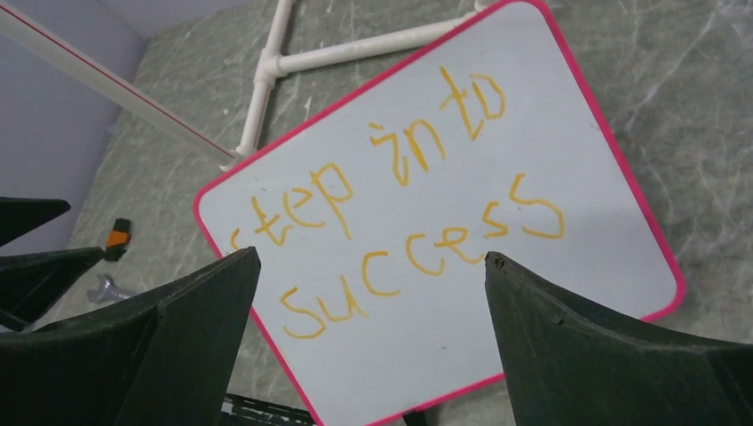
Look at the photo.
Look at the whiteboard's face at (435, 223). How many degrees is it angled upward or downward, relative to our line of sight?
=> 11 deg downward
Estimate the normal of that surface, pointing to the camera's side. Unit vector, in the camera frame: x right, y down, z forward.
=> [-0.19, 0.17, -0.97]
